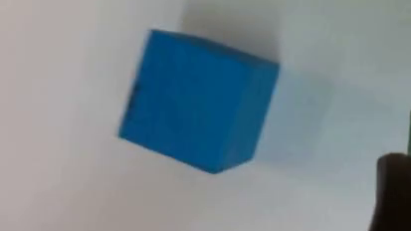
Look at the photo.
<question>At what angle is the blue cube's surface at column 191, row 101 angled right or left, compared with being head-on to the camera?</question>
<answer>Left by 25°.</answer>
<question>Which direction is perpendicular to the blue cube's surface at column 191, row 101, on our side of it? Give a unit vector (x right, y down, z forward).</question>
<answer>x=-0.39, y=0.09, z=-0.91</answer>
